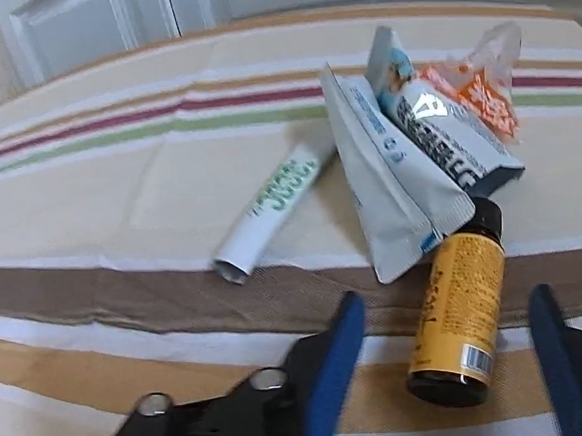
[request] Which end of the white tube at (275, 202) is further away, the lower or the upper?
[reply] the upper end
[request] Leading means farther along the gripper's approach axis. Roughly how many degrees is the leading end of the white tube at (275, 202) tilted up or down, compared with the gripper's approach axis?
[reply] up by 26 degrees
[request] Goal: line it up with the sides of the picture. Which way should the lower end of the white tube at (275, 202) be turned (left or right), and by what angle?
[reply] turn it right by 35 degrees
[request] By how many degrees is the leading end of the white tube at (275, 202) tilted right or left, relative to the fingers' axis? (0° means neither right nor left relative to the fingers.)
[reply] right by 12 degrees
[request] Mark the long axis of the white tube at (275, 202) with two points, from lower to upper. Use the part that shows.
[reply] (224, 279) and (330, 127)
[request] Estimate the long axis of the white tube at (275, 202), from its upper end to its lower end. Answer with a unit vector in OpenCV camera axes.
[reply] (-0.44, 0.68, -0.59)
